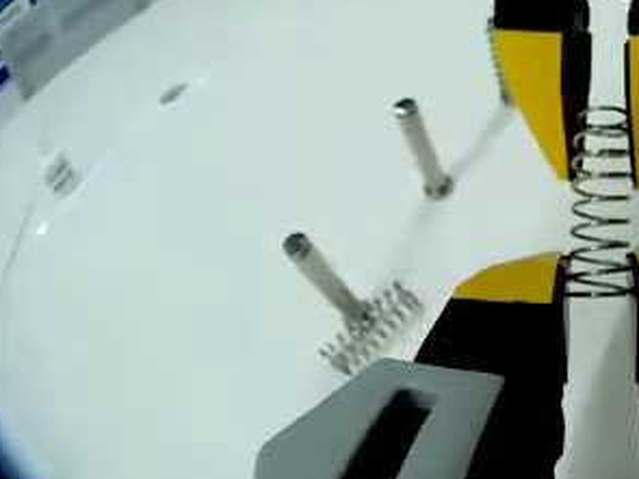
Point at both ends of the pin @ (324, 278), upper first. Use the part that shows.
(289, 235) and (361, 320)
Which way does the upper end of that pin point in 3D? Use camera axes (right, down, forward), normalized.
x=-0.43, y=-0.60, z=-0.67
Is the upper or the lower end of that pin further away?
Lower
